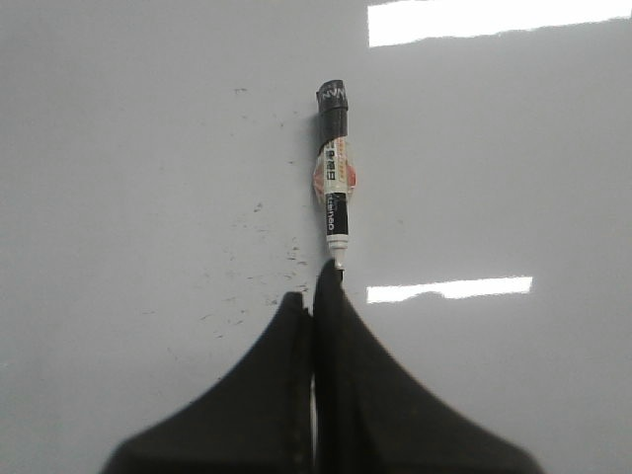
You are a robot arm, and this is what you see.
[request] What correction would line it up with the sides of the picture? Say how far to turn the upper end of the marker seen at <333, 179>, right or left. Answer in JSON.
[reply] {"turn": "right", "degrees": 2}
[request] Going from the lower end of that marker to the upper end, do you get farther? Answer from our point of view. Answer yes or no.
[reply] yes
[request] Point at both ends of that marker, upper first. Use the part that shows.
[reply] <330, 80> and <337, 275>
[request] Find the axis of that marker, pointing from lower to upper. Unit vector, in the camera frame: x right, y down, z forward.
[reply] (-0.03, -0.99, 0.15)
